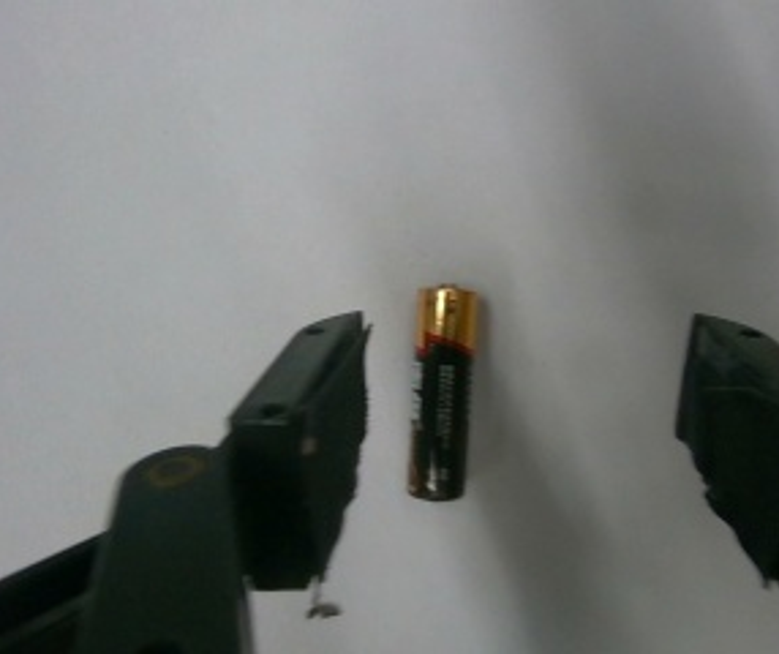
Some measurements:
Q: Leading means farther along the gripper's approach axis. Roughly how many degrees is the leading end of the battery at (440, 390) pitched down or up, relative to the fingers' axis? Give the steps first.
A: Ends: upper (447, 284); lower (434, 500)
Axis, lower to upper (right, down, forward): [0.06, -1.00, -0.01]
Fingers: [0.12, -0.31, 0.94]
Result: up by 72°
